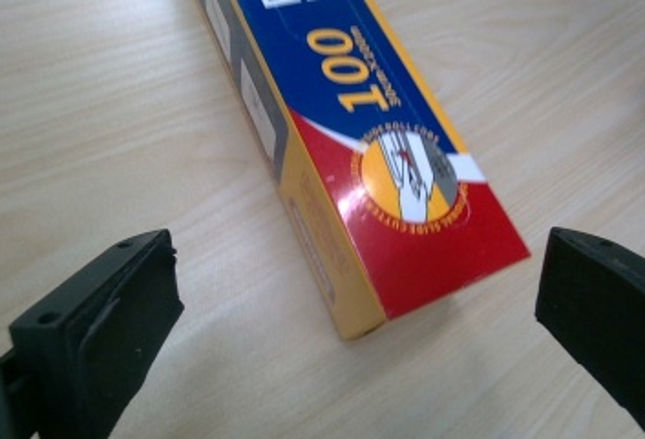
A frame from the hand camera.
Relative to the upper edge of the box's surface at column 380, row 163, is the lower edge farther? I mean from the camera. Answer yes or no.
No.
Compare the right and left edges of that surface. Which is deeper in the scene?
The right edge.
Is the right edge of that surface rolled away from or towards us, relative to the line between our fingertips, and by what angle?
12 degrees away from us.
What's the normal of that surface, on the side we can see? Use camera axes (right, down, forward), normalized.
(0.22, -0.40, -0.89)
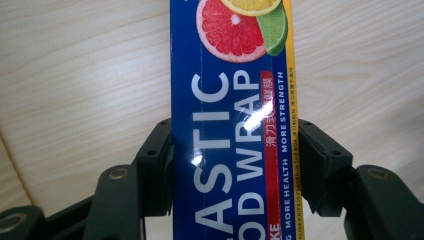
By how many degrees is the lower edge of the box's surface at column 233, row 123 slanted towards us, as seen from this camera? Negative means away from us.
4
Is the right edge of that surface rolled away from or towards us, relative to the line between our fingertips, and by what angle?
3 degrees away from us.
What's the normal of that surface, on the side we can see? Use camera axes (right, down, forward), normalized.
(0.06, -0.09, -0.99)
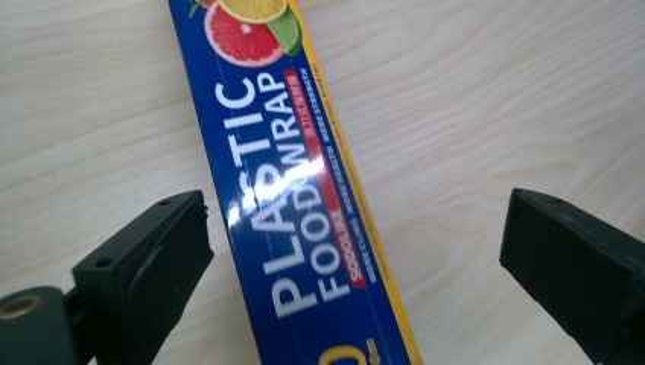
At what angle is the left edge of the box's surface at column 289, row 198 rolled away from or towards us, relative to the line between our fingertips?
13 degrees towards us.
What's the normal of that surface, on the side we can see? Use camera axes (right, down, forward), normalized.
(0.23, -0.28, -0.93)
